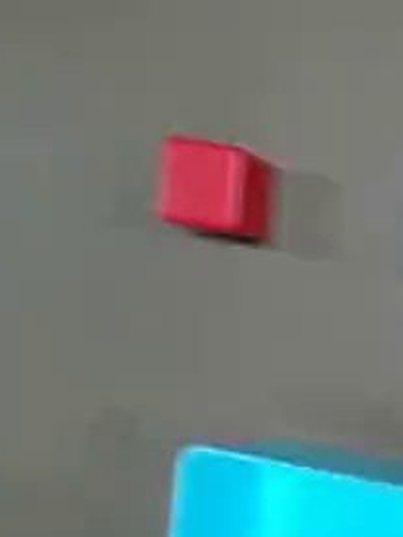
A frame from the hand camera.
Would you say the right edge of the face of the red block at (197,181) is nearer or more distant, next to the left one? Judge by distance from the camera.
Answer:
Nearer.
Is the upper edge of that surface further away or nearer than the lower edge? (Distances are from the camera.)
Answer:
Further away.
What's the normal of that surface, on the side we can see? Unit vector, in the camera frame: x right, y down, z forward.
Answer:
[-0.45, -0.08, -0.89]
